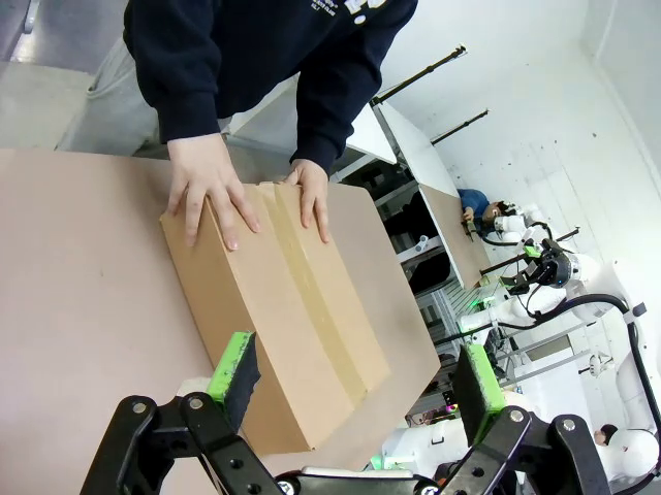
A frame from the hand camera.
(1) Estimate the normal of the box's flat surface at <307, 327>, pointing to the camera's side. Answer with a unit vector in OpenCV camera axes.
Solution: [0.77, -0.40, -0.51]
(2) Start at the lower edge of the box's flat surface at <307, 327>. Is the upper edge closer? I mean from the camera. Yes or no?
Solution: No
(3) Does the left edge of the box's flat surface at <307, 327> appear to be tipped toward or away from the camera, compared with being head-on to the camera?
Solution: Toward the camera
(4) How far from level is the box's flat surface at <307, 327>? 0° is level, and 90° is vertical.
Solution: 1°
